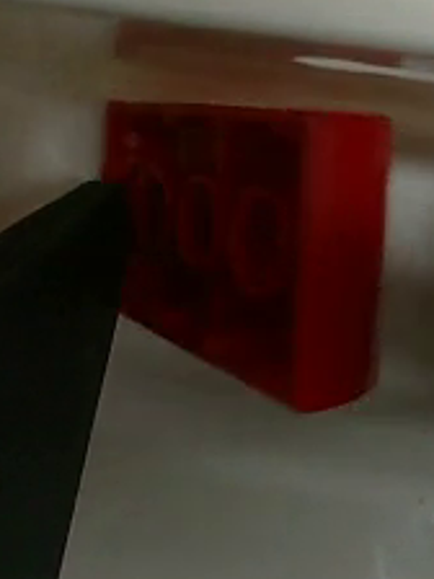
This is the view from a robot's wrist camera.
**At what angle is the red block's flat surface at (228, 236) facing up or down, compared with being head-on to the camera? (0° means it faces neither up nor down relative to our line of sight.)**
2 deg down

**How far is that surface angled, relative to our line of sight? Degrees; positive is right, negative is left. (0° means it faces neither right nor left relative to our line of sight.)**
-56

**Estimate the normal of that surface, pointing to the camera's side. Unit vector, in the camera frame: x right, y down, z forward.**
x=-0.84, y=0.05, z=-0.55

